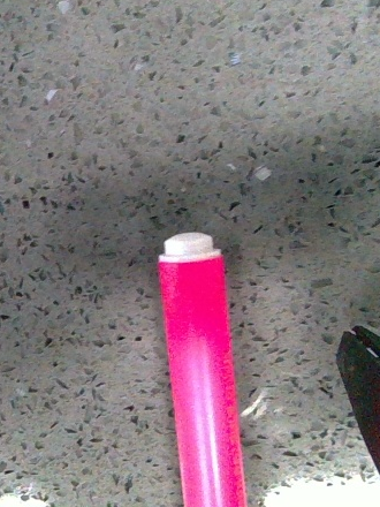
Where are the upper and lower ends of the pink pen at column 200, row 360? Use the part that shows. column 187, row 233 and column 215, row 506
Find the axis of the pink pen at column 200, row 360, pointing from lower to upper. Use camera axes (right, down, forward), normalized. (-0.10, -0.99, -0.08)
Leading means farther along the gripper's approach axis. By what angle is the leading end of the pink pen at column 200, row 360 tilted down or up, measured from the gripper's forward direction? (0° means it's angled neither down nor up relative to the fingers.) 61° up
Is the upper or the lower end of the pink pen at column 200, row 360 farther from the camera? lower
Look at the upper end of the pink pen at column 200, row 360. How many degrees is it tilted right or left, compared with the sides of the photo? 6° left
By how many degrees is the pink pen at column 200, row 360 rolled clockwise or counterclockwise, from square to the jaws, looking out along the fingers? 8° counterclockwise
